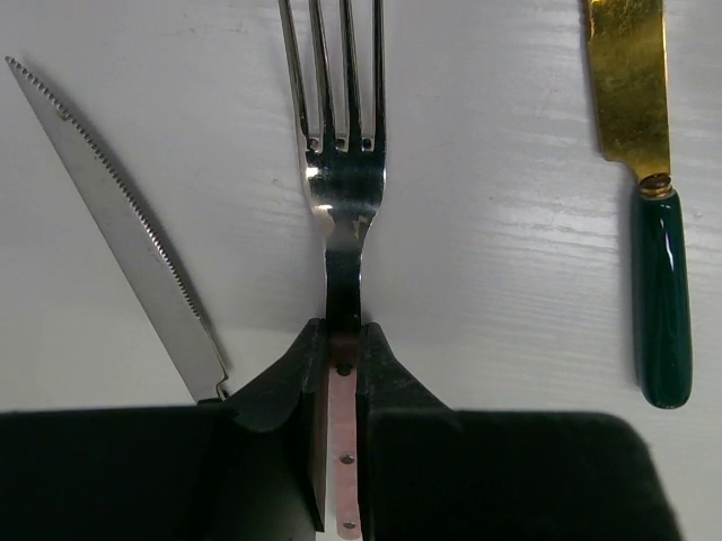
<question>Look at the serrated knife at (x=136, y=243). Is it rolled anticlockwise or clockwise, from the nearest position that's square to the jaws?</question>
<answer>Anticlockwise</answer>
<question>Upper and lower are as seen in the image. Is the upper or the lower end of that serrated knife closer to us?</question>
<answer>The upper end</answer>
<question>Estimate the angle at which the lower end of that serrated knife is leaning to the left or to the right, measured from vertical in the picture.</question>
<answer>30 degrees to the right</answer>
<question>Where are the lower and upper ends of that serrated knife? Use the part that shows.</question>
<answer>(x=224, y=397) and (x=26, y=51)</answer>
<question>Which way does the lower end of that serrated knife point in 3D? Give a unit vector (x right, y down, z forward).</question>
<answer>[0.26, 0.85, 0.46]</answer>
